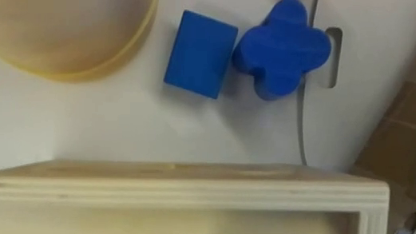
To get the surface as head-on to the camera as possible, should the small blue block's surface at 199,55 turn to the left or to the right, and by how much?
turn it 6° left
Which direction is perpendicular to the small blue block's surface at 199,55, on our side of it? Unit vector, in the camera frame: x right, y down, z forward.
(0.12, -0.04, -0.99)
